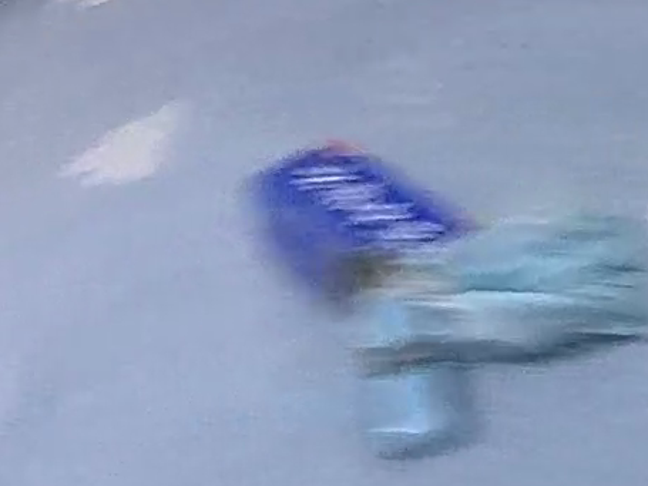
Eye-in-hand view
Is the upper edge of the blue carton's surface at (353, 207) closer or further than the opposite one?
further
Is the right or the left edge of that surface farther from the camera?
the left edge
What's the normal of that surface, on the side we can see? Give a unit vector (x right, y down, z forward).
[-0.20, -0.71, -0.67]
